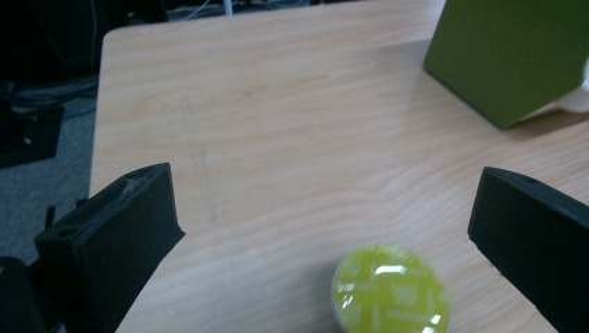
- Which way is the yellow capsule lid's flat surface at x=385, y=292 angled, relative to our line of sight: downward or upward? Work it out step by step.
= Normal (right, down, forward): (-0.02, -0.65, -0.76)
Result: up
